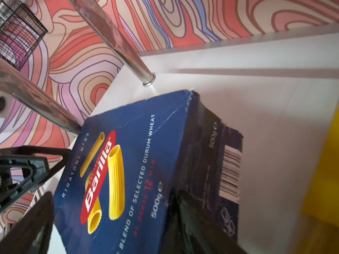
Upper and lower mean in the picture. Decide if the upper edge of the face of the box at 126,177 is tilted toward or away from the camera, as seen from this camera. away
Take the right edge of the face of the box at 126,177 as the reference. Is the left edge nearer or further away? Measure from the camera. further away
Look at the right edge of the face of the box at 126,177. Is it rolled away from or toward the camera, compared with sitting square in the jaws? toward
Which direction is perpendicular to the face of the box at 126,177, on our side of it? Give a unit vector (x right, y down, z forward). (-0.60, -0.43, -0.67)
